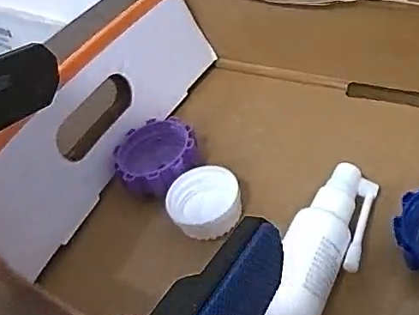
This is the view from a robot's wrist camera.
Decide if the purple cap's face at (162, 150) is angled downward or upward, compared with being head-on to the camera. Up.
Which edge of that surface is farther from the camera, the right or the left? Left.
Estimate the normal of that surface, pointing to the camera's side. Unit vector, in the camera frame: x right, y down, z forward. (-0.31, -0.66, -0.68)
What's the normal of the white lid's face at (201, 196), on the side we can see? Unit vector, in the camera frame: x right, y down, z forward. (-0.28, -0.68, -0.68)
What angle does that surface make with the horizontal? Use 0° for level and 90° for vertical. 3 degrees.
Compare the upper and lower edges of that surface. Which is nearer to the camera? Lower.
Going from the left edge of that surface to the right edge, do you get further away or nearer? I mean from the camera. Nearer.
